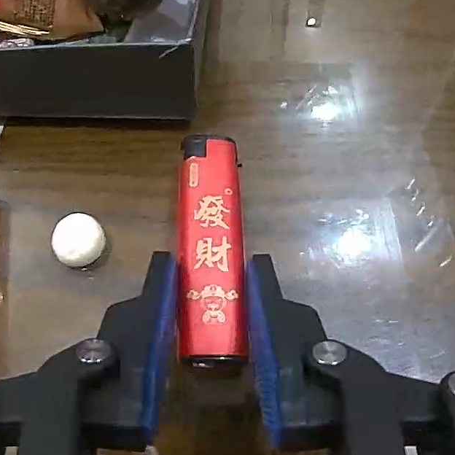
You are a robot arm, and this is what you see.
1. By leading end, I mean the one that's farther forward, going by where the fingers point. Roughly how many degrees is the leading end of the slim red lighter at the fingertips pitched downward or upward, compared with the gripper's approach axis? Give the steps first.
Ends: upper (x=207, y=135); lower (x=213, y=364)
Axis, lower to upper (right, down, forward): [-0.04, -0.89, 0.46]
Fingers: [-0.04, -0.43, 0.90]
Result: 37° up
